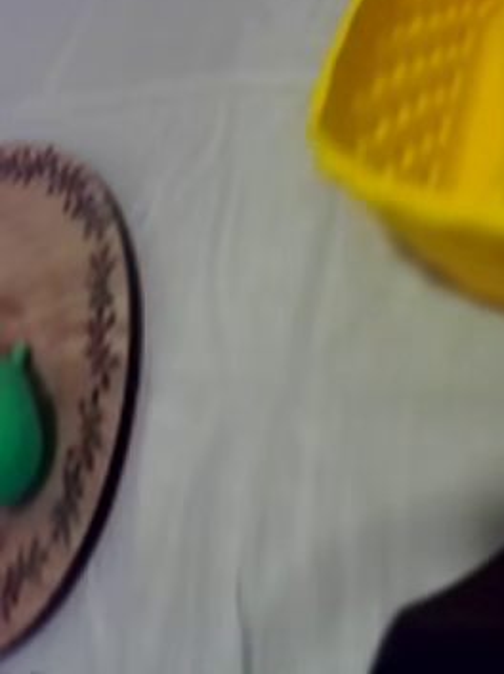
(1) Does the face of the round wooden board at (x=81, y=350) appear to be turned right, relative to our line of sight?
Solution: Nope.
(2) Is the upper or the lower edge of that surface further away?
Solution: Upper.
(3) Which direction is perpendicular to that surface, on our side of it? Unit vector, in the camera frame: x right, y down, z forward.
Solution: (-0.49, -0.31, -0.82)
